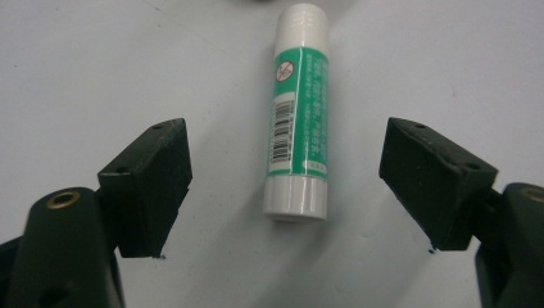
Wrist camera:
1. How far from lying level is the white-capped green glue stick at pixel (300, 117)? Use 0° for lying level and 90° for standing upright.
0°
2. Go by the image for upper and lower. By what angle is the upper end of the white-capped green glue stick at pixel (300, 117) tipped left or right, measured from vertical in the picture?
right by 4°
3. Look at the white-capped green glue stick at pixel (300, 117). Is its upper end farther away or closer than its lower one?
farther away
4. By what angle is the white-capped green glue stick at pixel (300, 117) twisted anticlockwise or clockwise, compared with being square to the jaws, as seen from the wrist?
clockwise by 6°
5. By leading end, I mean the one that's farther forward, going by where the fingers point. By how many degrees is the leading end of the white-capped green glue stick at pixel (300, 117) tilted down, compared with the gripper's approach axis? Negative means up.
-54
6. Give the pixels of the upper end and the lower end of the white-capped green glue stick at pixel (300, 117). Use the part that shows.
(307, 4) and (293, 221)
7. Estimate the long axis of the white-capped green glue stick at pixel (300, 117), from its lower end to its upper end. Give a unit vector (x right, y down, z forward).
[0.09, -0.94, 0.32]
